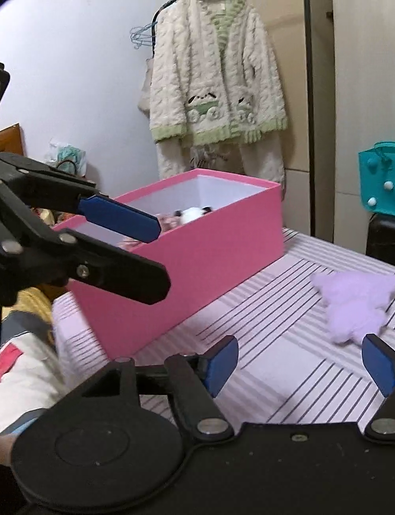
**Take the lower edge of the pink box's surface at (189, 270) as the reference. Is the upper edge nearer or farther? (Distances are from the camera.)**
nearer

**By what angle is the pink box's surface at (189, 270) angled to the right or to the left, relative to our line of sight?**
right by 36 degrees

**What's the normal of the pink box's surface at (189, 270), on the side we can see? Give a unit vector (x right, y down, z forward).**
[0.57, 0.31, -0.76]

